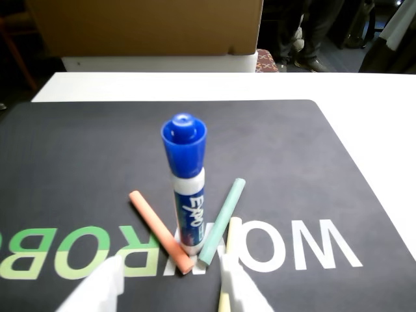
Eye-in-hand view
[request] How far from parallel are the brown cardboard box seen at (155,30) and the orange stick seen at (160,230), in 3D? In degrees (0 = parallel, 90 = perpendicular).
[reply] 52 deg.
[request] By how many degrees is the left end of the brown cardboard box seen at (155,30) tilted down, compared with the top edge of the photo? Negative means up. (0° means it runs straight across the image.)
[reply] 1
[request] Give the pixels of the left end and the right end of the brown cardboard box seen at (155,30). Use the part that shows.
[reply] (35,34) and (260,29)
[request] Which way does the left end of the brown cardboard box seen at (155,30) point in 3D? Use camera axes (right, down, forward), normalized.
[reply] [-1.00, 0.02, -0.03]
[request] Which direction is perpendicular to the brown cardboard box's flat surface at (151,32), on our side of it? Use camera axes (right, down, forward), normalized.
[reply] [0.04, 0.74, -0.68]
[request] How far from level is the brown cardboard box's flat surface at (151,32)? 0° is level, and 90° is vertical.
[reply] 90 deg.
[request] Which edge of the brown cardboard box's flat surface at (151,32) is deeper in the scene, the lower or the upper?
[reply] Lower.
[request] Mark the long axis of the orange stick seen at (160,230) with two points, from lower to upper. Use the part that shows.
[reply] (190,270) and (132,191)
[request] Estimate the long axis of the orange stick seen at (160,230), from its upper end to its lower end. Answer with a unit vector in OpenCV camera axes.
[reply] [0.65, 0.57, -0.50]
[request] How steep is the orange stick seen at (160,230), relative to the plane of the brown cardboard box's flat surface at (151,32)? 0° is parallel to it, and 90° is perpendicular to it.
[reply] 52 deg.
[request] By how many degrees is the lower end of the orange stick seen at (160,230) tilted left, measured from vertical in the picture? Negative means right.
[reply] -36
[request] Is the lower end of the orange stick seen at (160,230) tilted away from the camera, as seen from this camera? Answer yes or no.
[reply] No.
